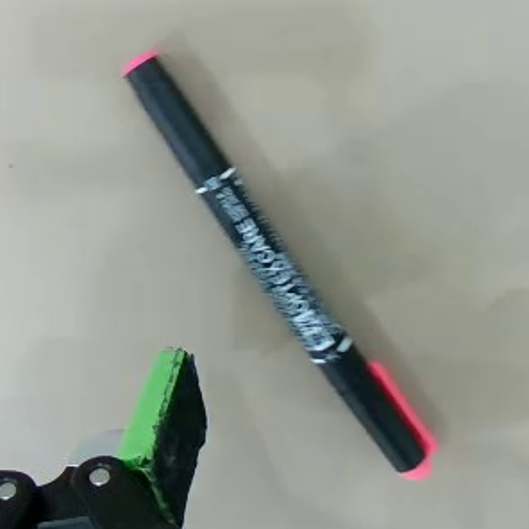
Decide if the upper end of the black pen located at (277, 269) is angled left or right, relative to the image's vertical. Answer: Left
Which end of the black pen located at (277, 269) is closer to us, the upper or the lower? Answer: Upper
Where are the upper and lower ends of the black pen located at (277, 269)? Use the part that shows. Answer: (134, 58) and (429, 474)
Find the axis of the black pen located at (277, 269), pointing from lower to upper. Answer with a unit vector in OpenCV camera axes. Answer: (-0.56, -0.79, -0.24)
